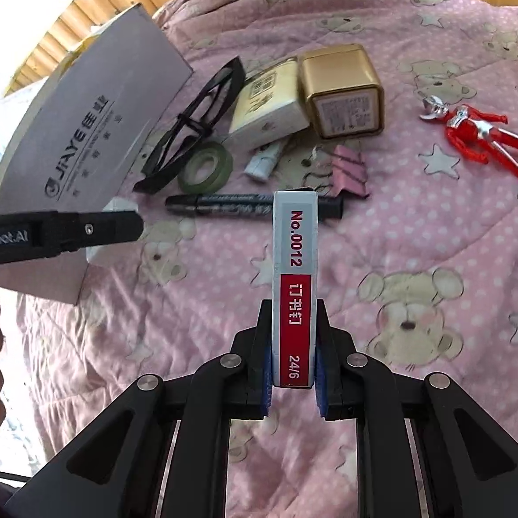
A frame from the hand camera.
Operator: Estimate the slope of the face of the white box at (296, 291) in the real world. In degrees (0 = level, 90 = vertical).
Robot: 22 degrees
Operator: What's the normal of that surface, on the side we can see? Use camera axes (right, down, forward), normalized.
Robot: x=-0.15, y=0.05, z=-0.99
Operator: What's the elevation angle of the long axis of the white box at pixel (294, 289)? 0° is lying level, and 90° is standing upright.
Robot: 15 degrees
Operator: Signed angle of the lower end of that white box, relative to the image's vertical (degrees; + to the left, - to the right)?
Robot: 2
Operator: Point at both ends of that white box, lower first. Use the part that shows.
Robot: (290, 387) and (298, 191)
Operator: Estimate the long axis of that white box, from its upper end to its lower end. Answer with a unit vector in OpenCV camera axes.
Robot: x=-0.04, y=1.00, z=0.05
